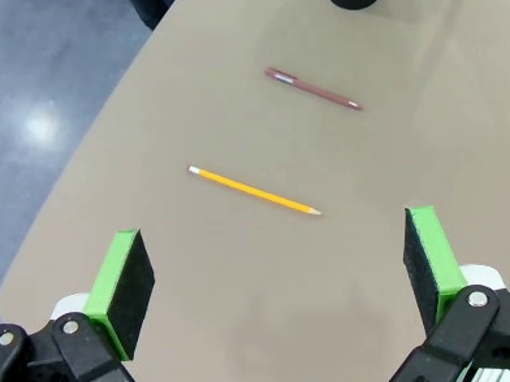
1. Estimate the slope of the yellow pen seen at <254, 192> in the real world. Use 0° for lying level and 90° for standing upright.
0 degrees
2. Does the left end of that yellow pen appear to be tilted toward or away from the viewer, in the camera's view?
away
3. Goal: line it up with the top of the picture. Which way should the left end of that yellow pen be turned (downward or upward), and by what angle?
turn it 20 degrees down
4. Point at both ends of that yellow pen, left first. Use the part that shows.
<188, 167> and <320, 214>
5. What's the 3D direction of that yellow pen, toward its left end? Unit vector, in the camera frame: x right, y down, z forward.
(-0.91, -0.32, 0.27)
